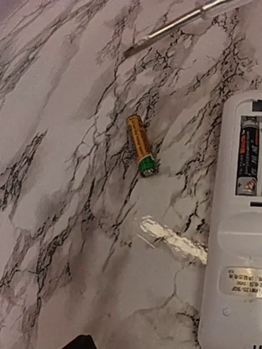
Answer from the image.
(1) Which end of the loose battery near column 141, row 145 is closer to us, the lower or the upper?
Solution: Lower.
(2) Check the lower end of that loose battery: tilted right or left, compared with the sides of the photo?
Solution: Right.
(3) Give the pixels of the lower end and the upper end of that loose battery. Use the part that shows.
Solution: column 150, row 175 and column 132, row 115
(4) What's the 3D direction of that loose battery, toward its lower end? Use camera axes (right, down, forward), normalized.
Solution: x=0.23, y=0.82, z=-0.52
